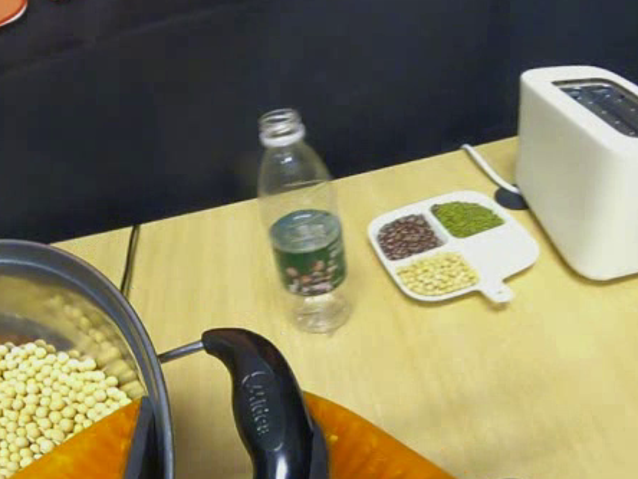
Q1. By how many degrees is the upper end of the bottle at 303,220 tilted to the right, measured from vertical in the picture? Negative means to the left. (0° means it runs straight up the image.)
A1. -12

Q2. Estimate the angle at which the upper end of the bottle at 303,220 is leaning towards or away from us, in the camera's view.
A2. towards us by 25 degrees

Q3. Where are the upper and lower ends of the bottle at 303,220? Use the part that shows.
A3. 277,109 and 325,332

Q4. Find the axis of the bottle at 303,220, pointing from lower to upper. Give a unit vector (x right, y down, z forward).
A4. x=-0.16, y=-0.88, z=-0.44

